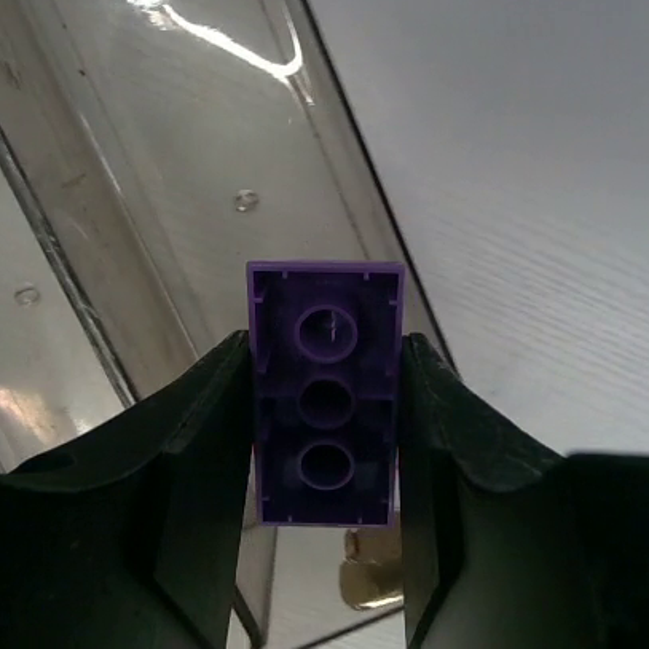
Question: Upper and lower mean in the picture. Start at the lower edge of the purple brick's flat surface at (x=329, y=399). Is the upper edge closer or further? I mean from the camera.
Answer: closer

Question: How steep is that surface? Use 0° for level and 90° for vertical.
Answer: 6°

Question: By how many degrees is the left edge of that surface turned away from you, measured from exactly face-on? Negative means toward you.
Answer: 1

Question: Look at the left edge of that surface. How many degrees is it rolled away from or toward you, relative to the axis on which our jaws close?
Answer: toward me by 1°

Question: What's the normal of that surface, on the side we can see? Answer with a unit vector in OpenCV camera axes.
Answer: [-0.03, 0.17, -0.98]

